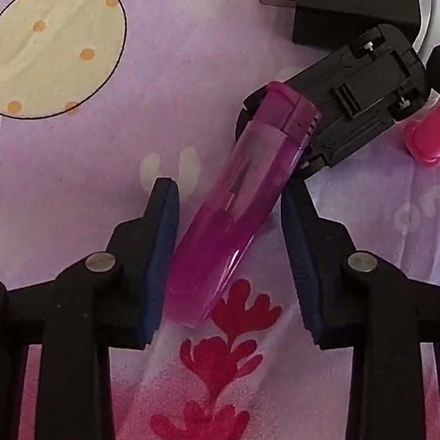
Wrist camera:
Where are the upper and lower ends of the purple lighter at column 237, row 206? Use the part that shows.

column 298, row 91 and column 171, row 318

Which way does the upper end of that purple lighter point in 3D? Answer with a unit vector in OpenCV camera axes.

x=0.48, y=-0.87, z=-0.10

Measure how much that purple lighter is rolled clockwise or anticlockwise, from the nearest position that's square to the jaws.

Clockwise by 32°.

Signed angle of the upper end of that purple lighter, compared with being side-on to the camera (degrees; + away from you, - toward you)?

-3

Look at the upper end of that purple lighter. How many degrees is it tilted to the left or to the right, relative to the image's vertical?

To the right by 29°.

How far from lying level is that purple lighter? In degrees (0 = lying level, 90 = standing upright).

17°.

